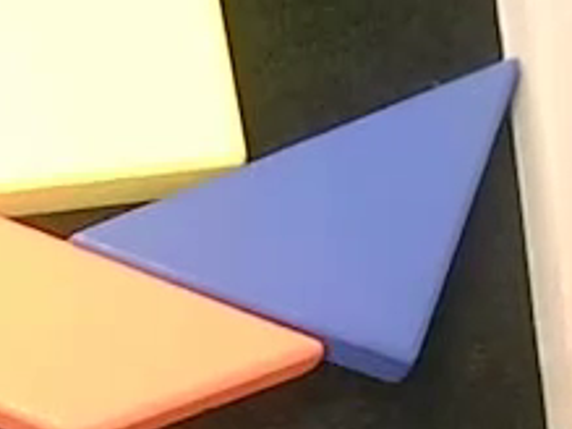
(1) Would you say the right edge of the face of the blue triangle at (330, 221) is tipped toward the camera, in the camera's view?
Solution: no
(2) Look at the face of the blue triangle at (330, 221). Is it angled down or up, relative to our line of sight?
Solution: up
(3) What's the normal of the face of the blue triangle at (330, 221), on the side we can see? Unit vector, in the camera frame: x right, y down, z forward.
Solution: [0.16, -0.56, -0.81]
